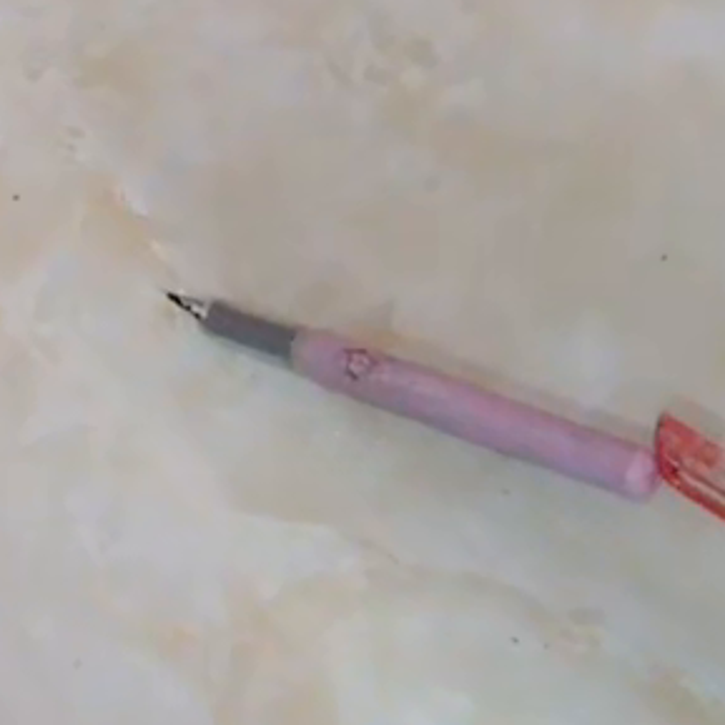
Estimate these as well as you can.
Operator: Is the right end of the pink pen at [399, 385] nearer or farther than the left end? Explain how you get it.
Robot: Ends: right [658, 477]; left [167, 302]
Axis, left to right (right, down, forward): x=0.86, y=0.27, z=-0.43
Result: Nearer.
